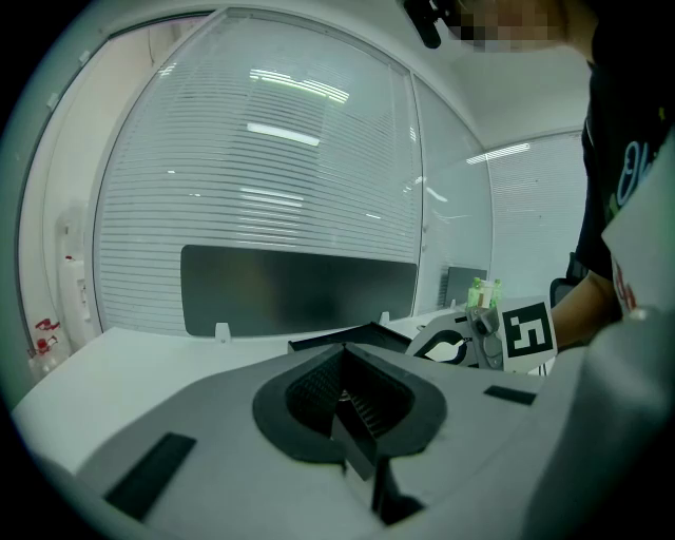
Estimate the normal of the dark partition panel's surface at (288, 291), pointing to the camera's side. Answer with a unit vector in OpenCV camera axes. x=0.43, y=0.13, z=-0.90
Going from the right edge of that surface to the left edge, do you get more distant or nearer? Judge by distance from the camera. Nearer.
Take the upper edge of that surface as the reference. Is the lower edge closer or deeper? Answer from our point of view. Deeper.
